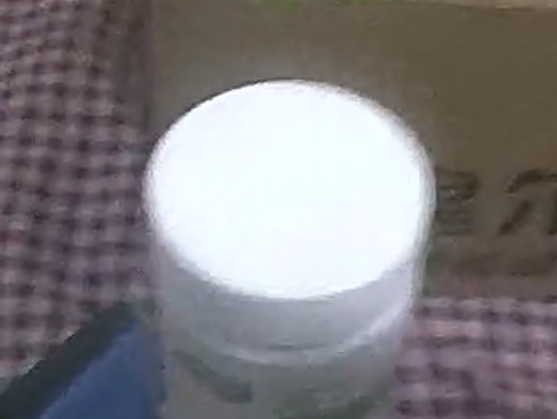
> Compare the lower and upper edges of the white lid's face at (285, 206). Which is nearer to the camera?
The lower edge.
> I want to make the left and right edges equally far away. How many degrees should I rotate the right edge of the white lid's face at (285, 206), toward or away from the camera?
Turn it toward the camera by 3 deg.
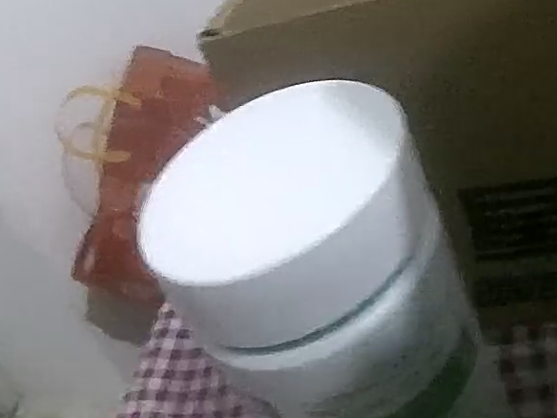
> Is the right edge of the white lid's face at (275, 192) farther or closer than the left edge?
Closer.
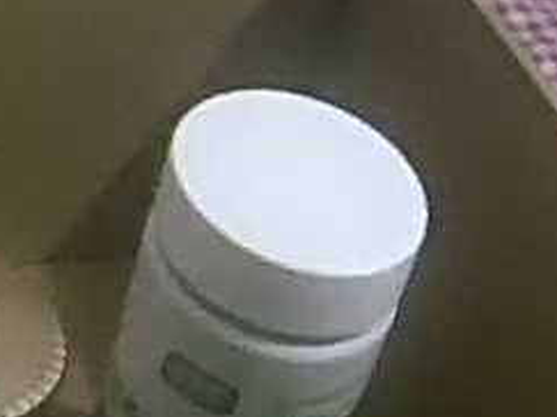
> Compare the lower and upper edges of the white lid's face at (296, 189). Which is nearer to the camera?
The lower edge.
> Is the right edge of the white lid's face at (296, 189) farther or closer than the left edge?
Farther.
